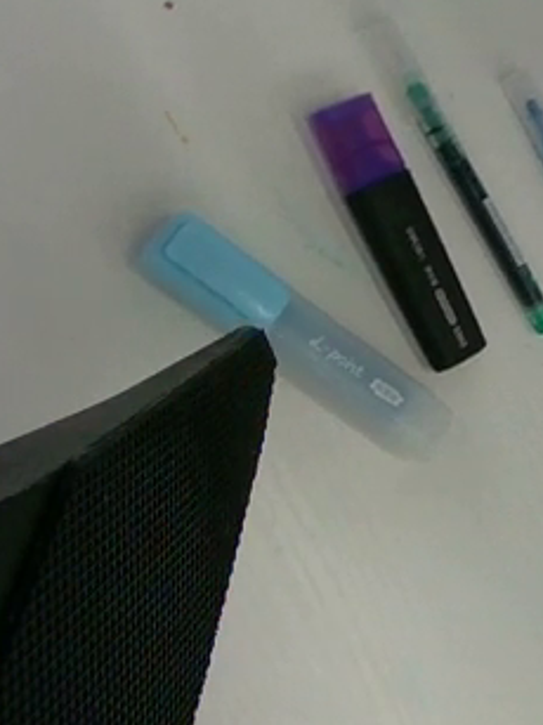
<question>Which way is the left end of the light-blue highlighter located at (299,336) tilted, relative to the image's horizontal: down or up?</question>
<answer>Up.</answer>
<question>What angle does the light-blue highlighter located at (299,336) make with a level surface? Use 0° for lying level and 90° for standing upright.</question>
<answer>4 deg.</answer>
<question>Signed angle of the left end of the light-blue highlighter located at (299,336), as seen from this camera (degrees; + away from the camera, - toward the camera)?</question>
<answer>-14</answer>
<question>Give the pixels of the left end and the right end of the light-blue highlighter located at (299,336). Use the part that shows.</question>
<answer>(158,226) and (435,441)</answer>
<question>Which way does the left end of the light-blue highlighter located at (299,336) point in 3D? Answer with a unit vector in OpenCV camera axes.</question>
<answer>(-0.76, -0.60, -0.24)</answer>
